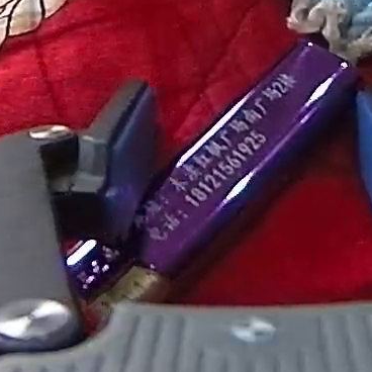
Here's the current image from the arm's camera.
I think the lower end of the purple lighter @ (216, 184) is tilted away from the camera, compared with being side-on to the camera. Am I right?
no
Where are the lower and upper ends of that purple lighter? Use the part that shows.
(89, 311) and (339, 53)
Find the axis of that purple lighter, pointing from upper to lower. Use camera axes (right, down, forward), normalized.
[-0.66, 0.67, -0.34]
